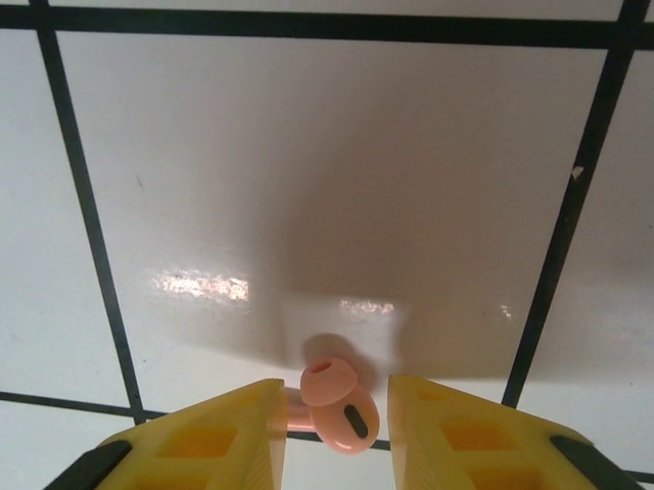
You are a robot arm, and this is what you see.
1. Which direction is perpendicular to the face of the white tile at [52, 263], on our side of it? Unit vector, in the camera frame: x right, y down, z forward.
(-0.12, 0.42, -0.90)
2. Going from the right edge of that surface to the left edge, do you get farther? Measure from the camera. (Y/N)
Y
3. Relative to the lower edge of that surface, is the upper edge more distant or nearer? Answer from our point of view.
Nearer
